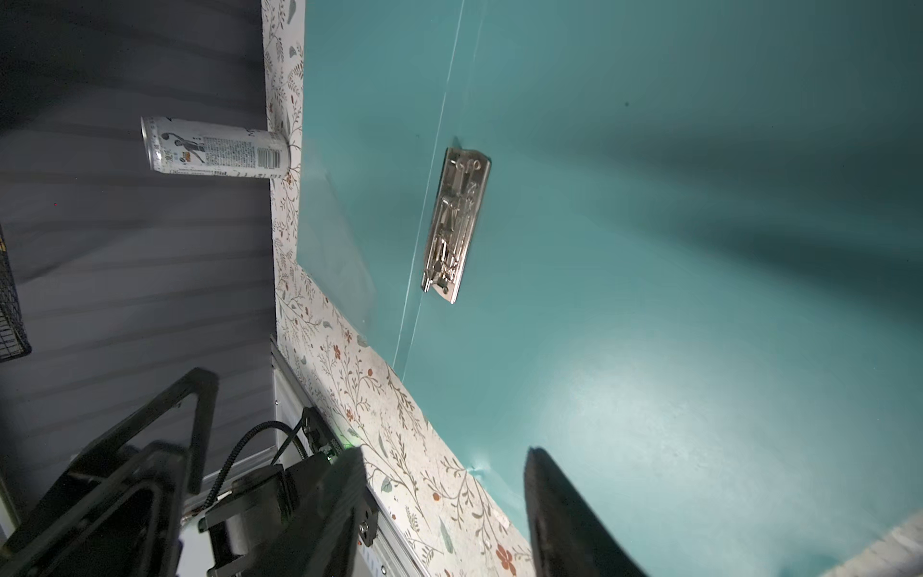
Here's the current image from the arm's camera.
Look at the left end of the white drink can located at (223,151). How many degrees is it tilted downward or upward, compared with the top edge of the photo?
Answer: 6° up.
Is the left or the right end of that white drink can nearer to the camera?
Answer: Left.
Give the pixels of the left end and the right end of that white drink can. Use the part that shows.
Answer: (143,142) and (290,158)
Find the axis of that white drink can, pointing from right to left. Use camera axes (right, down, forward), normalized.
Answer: x=-0.69, y=0.14, z=-0.71
